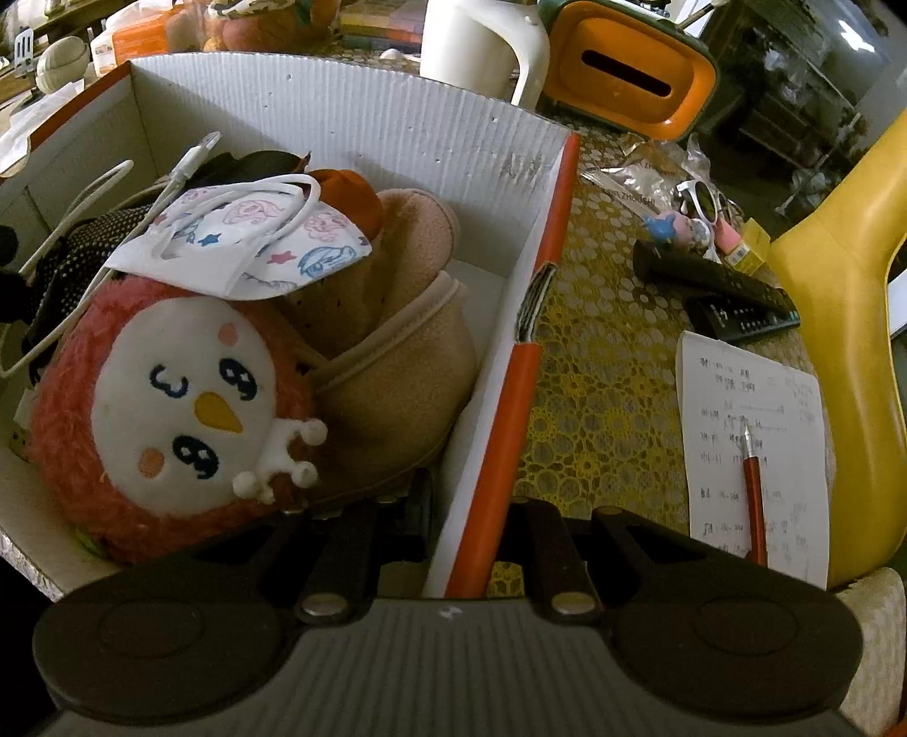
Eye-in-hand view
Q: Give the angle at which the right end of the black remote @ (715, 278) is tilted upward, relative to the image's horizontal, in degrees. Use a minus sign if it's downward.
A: -17
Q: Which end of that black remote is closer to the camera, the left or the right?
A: the left end
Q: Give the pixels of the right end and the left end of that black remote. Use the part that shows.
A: (795, 306) and (632, 255)
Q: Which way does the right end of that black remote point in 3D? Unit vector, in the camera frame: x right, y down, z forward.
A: [0.99, 0.10, 0.14]
